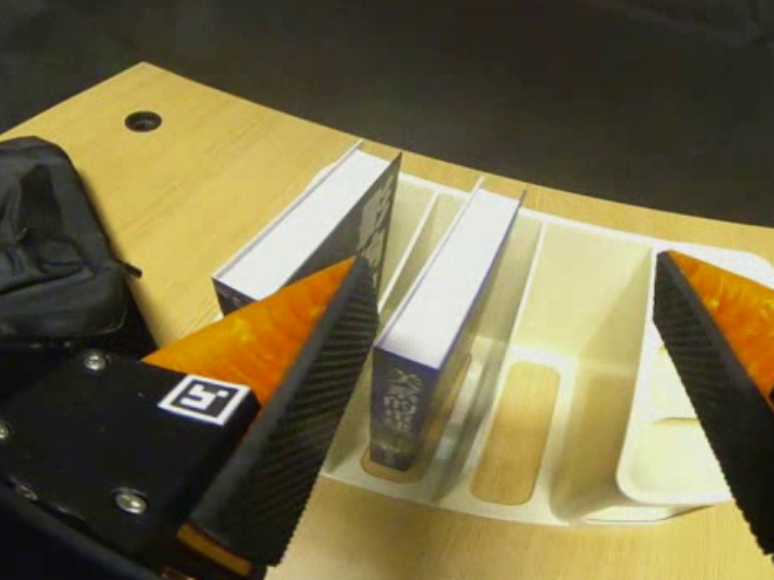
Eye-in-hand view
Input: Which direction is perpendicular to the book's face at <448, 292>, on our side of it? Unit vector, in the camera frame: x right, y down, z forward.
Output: [0.10, -0.63, -0.77]
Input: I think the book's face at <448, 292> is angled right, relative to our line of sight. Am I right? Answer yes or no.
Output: Yes.
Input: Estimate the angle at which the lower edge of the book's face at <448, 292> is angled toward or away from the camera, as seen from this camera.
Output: 40° toward the camera.
